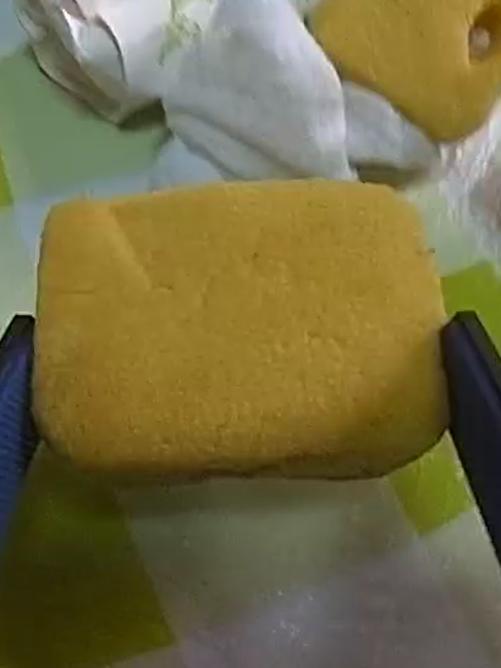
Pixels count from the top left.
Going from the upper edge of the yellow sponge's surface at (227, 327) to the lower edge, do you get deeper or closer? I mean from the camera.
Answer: Closer.
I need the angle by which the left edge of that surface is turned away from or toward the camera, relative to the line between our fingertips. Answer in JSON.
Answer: {"direction": "toward", "degrees": 5}
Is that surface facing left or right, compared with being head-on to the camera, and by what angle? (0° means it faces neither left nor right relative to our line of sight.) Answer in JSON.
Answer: {"direction": "right", "degrees": 5}
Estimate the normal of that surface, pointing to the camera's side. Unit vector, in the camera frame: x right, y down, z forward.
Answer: (0.11, -0.35, -0.93)
